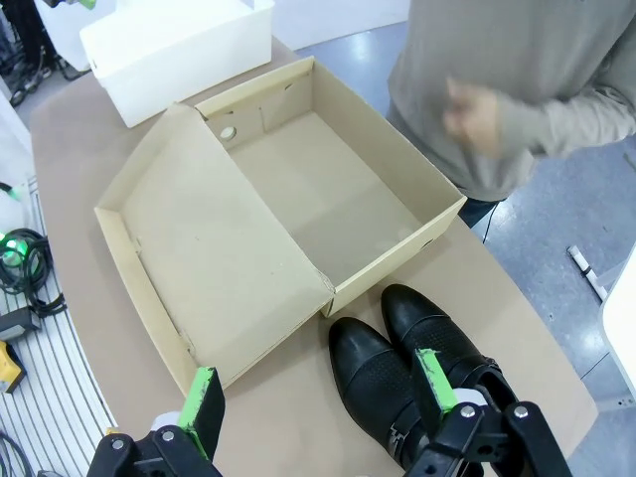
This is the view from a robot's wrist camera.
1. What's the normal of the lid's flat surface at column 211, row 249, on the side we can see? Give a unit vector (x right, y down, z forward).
(-0.42, -0.08, -0.90)
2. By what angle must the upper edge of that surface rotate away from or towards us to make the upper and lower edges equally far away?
Turn it 4° towards us
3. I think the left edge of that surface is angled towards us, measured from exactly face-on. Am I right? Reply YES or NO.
NO
